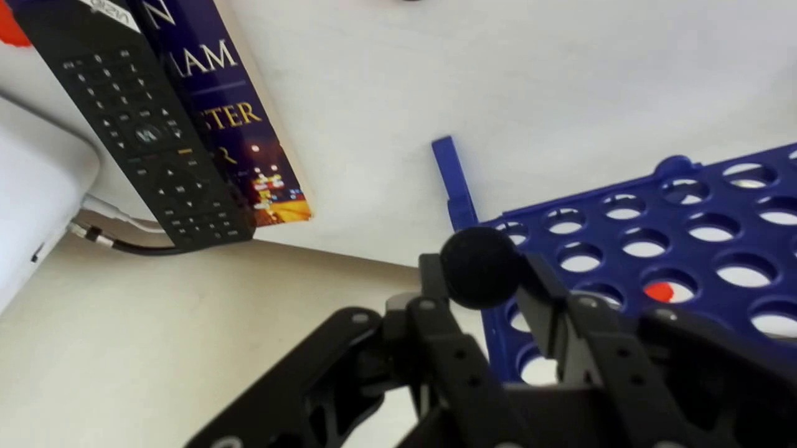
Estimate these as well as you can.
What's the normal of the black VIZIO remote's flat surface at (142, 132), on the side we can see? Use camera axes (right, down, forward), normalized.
(0.04, 0.67, -0.74)
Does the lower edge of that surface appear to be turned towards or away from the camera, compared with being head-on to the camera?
Away
